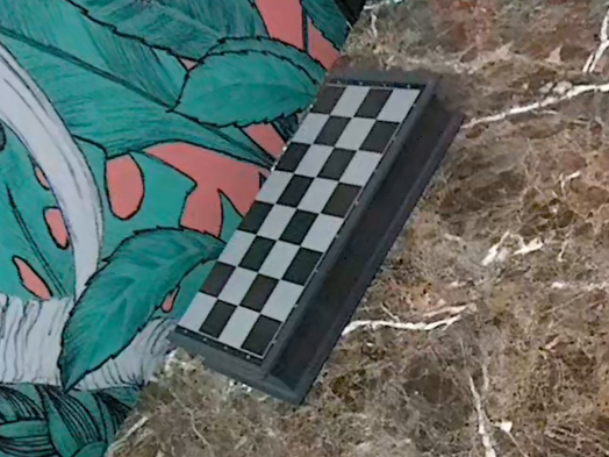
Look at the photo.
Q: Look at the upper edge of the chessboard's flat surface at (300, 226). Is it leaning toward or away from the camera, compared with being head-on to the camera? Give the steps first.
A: Normal (right, down, forward): x=-0.61, y=-0.59, z=-0.53
Result: away from the camera
